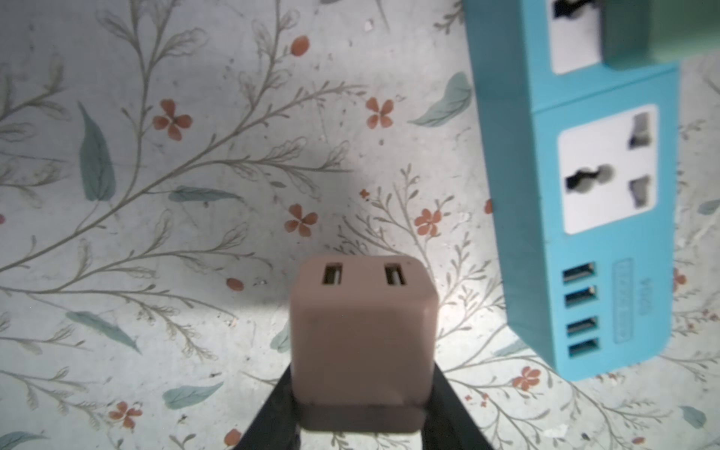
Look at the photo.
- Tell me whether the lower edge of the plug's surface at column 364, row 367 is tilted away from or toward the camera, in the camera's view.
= away from the camera
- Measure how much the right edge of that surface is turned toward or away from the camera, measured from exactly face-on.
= 0 degrees
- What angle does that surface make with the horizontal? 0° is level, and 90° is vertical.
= 5 degrees
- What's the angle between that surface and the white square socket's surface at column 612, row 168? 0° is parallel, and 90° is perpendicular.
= 5 degrees
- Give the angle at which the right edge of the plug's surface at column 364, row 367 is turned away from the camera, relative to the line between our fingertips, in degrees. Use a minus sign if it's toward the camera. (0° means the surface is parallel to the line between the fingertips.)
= -2
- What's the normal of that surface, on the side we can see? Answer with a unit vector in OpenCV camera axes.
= x=-0.02, y=0.25, z=-0.97
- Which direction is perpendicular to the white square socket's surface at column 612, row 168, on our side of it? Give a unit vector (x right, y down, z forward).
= x=0.06, y=0.24, z=-0.97
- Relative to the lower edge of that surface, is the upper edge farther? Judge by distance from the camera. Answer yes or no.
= no
